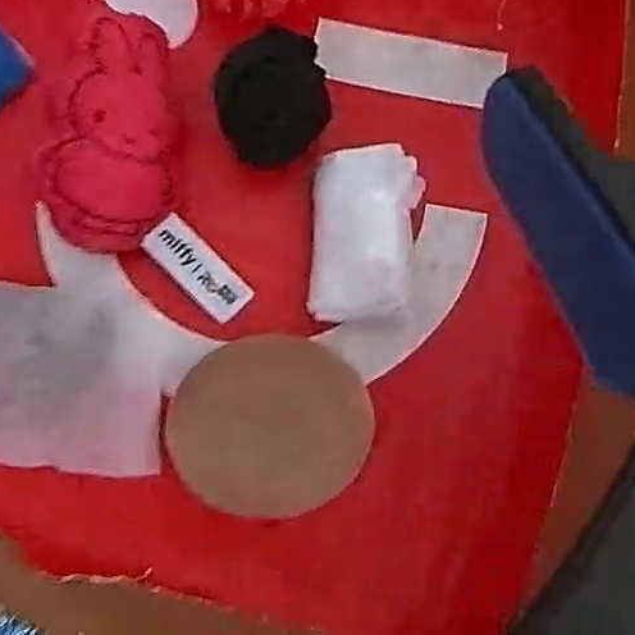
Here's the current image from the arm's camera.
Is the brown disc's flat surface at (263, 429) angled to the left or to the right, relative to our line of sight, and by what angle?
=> To the left by 4°
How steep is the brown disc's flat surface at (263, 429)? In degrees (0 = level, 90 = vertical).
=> 6°
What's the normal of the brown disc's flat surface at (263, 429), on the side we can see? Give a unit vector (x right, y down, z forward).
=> [-0.01, -0.03, -1.00]
